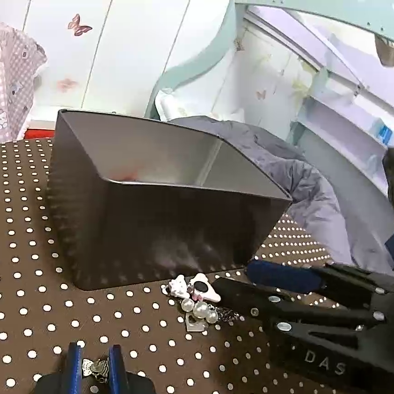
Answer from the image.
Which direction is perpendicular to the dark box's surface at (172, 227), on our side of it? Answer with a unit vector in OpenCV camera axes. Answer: [0.52, 0.58, -0.62]
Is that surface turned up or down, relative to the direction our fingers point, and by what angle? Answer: down by 38°
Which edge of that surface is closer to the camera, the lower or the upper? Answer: upper
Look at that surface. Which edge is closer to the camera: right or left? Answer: left
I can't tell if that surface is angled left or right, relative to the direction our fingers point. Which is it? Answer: right
